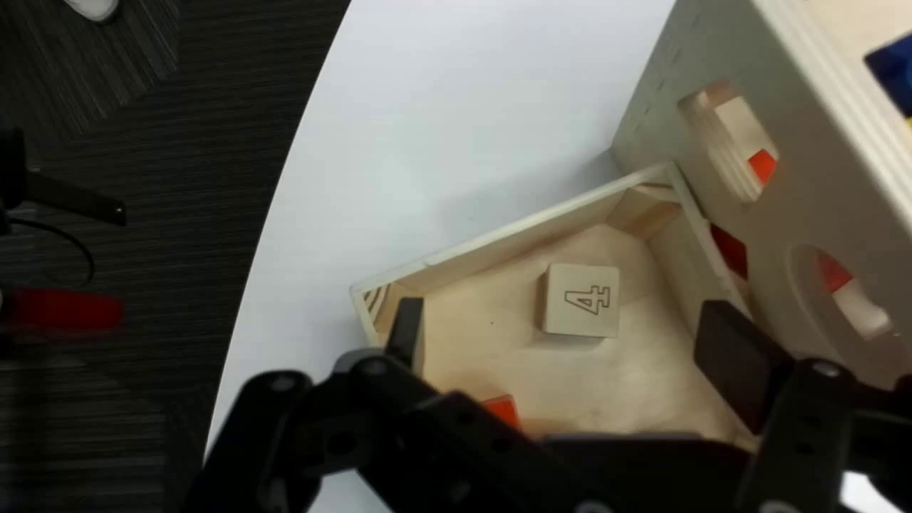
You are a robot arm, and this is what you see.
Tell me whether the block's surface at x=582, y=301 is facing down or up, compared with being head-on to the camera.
up
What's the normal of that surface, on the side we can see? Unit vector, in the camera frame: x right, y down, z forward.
(-0.02, -0.31, -0.95)
